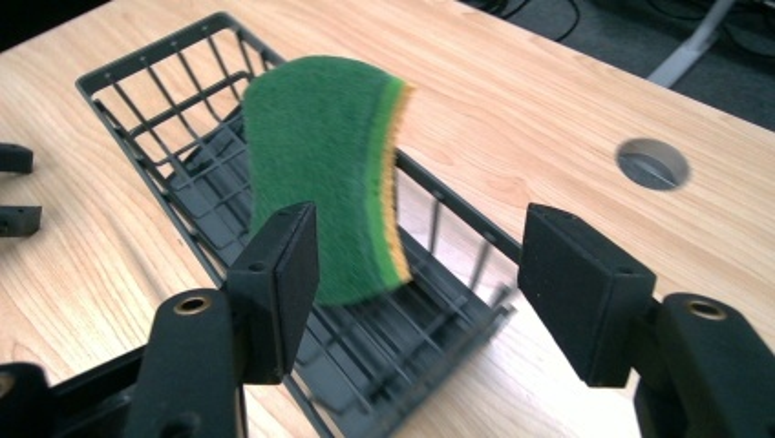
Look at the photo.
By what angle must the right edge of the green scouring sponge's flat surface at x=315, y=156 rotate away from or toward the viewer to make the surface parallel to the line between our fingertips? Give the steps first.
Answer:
Normal (right, down, forward): [-0.50, 0.06, -0.87]
Line between the fingertips: [1.00, 0.01, 0.01]
Result: Turn it 30 deg away from the viewer
